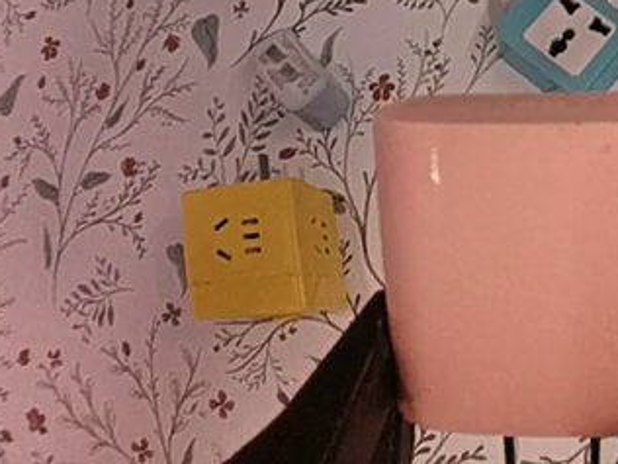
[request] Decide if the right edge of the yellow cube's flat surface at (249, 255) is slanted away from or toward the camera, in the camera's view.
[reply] toward
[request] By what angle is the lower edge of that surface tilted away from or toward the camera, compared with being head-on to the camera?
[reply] 4 degrees toward
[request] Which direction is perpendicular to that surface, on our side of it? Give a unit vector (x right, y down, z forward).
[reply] x=-0.35, y=-0.09, z=-0.93
